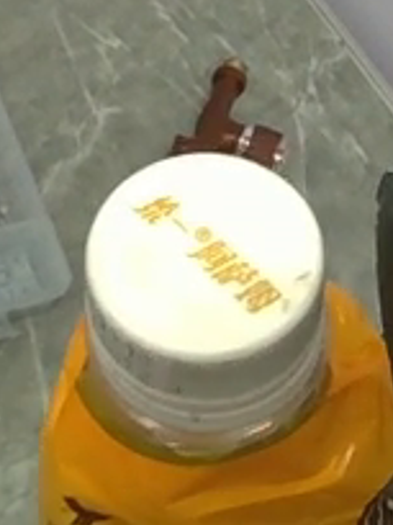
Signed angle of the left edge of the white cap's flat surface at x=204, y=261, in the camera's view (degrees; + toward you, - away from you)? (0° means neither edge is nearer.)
-1
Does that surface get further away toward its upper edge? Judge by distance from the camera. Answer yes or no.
yes
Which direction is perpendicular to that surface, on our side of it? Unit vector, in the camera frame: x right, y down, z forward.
(-0.02, -0.42, -0.91)
